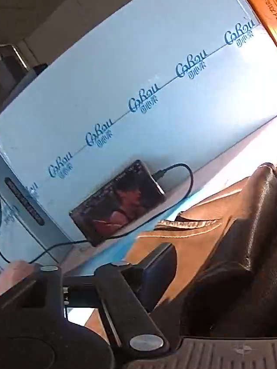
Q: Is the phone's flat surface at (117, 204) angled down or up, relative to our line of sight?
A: down
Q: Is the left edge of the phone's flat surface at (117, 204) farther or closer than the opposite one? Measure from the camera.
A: farther
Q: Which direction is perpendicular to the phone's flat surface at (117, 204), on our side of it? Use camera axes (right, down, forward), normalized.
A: (-0.28, 0.21, -0.94)
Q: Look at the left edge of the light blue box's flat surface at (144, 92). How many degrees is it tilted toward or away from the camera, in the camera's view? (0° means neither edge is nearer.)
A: 6 degrees away
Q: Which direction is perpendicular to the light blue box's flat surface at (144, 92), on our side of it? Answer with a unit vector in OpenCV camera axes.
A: (-0.11, 0.31, -0.94)
